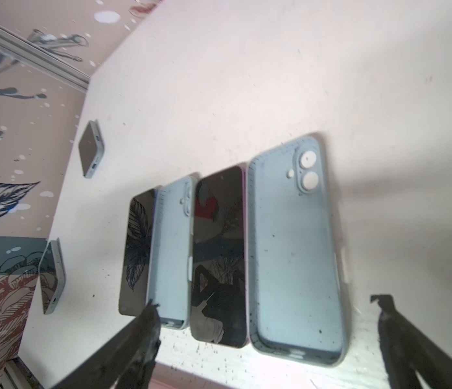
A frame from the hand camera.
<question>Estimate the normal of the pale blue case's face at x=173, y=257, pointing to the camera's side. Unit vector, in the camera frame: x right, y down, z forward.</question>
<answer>x=-0.69, y=-0.22, z=-0.69</answer>
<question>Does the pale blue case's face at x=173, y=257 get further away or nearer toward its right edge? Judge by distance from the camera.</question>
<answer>Nearer.</answer>
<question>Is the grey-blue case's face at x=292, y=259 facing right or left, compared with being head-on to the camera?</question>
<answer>Left.</answer>
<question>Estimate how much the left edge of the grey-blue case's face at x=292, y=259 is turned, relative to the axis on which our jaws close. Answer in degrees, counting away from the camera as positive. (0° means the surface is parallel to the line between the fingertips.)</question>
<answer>34</answer>
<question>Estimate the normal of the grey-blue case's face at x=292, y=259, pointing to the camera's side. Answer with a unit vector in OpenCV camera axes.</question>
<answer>x=-0.69, y=-0.22, z=-0.68</answer>
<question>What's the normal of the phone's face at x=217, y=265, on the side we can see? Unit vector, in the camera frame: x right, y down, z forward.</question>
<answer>x=-0.70, y=-0.20, z=-0.69</answer>
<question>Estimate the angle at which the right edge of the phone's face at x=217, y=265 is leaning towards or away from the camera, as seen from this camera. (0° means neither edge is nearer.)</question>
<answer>46 degrees towards.</answer>
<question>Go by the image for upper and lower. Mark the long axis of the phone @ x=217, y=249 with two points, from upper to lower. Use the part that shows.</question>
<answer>x=217, y=165 and x=218, y=350</answer>
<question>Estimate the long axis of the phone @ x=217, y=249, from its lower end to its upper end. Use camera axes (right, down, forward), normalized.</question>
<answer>x=-0.01, y=-0.96, z=0.28</answer>
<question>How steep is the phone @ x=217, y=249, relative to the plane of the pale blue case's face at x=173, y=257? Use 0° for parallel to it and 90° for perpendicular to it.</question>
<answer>1 degree.</answer>
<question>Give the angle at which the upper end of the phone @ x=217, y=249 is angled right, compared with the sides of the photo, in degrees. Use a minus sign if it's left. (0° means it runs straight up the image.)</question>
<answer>0</answer>
